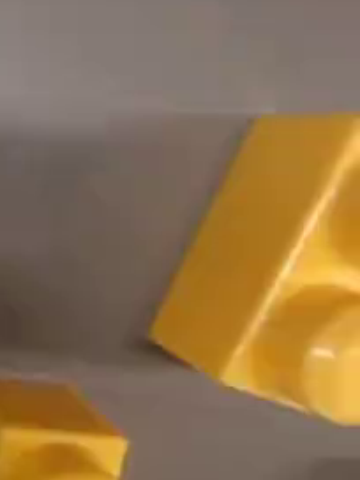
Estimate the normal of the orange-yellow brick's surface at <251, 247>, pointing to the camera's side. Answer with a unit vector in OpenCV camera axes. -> [-0.81, -0.34, -0.48]
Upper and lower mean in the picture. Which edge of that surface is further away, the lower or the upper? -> the upper edge
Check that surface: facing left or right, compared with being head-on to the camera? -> left
